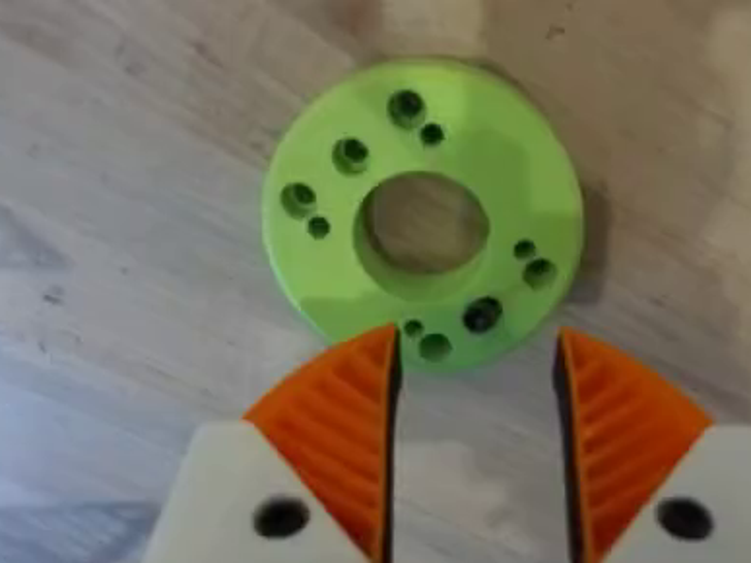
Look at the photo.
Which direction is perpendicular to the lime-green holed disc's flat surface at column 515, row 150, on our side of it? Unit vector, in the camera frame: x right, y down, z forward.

[-0.10, 0.41, -0.90]

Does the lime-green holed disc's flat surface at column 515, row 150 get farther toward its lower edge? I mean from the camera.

Yes.

